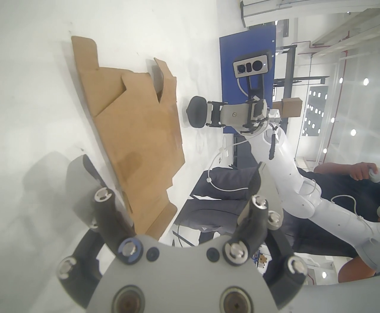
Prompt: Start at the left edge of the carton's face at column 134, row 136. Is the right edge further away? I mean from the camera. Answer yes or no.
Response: Yes

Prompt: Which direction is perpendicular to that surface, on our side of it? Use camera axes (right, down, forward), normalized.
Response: (0.88, 0.10, -0.46)

